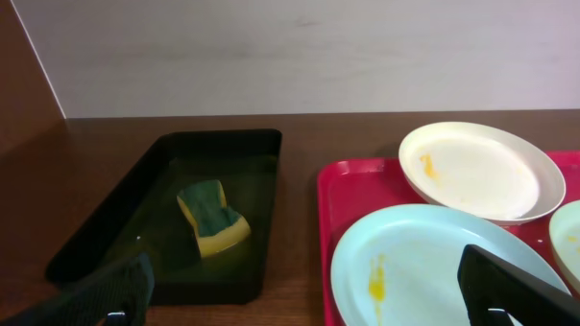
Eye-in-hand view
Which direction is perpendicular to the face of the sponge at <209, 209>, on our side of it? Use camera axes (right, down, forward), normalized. [-0.08, -0.81, -0.58]
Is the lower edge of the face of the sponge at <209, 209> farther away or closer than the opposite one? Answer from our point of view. closer
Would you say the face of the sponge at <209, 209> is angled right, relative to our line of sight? no
